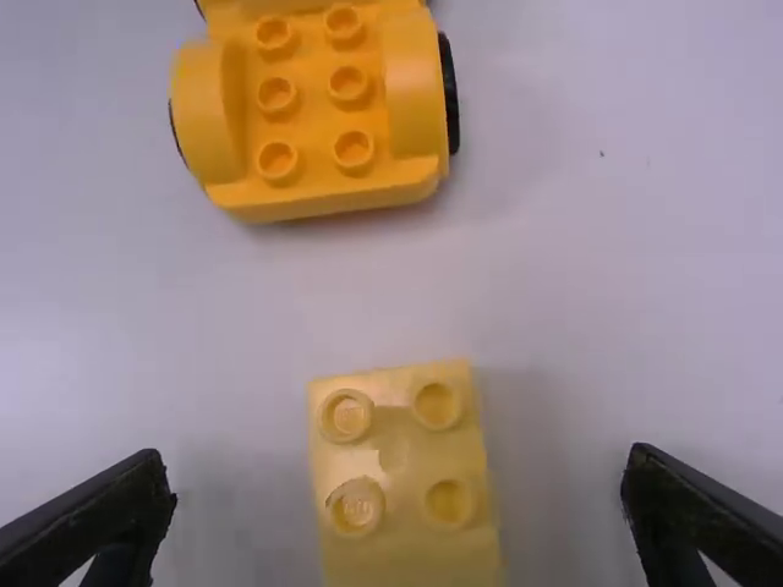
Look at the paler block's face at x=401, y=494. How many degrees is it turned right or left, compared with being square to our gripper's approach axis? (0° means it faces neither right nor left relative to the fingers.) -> 3 deg left
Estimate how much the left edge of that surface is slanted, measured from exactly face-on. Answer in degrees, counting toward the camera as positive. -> -2
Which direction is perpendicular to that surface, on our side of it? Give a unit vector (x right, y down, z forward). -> x=-0.06, y=-0.25, z=-0.97
